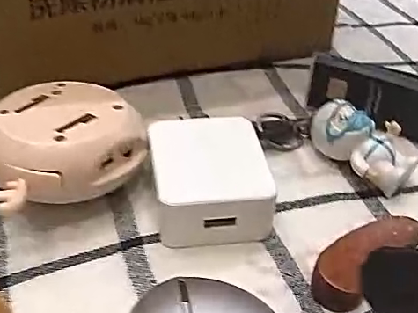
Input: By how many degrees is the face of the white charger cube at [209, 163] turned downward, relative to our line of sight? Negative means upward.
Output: -51
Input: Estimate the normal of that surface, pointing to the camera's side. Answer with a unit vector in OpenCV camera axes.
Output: [0.06, -0.79, -0.61]
